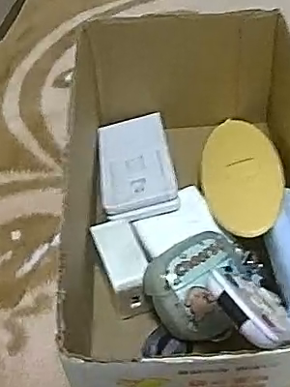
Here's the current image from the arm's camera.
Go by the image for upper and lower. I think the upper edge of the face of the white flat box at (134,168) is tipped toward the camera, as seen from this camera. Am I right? No
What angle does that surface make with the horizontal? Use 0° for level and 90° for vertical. 13 degrees
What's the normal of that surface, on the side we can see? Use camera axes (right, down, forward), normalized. [-0.21, -0.77, -0.61]
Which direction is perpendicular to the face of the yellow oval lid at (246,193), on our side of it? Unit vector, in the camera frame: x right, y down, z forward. [-0.31, -0.77, -0.55]
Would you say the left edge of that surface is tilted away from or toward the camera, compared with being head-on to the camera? Away
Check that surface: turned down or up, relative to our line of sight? Up
